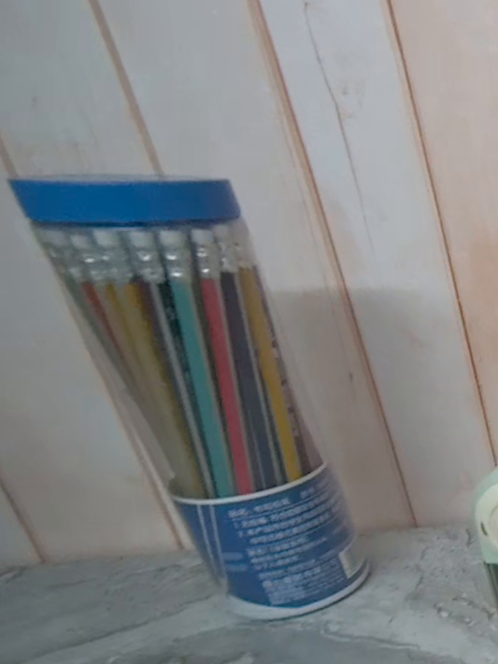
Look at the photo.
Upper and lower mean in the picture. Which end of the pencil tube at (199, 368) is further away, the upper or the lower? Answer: lower
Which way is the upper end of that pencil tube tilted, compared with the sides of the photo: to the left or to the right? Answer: left
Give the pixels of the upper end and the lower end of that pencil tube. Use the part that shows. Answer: (167, 229) and (228, 496)
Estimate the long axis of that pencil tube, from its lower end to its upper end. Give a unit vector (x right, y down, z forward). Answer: [-0.07, -0.96, -0.27]
